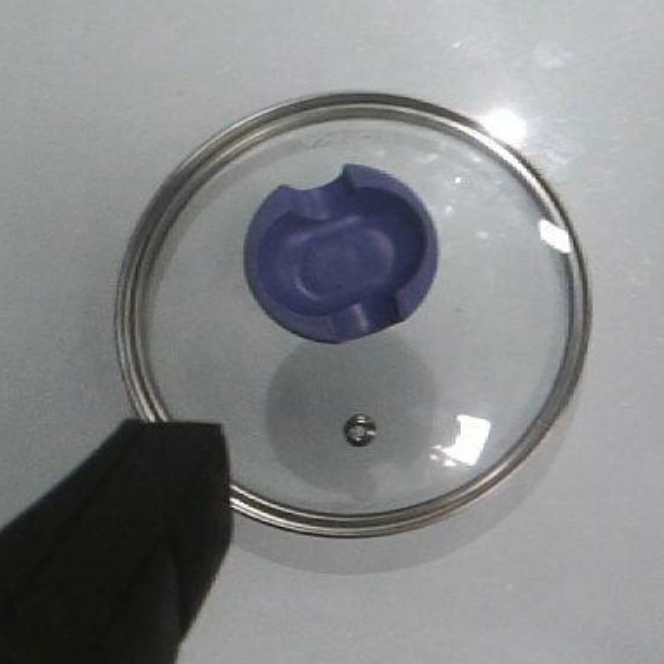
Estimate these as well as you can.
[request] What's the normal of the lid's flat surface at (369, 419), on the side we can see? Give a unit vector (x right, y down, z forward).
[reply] x=-0.15, y=-0.28, z=-0.95
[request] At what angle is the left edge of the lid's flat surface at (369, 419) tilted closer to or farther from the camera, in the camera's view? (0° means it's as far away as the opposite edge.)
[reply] 6° farther from the camera.
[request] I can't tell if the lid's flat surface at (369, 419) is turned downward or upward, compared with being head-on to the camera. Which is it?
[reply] Upward.
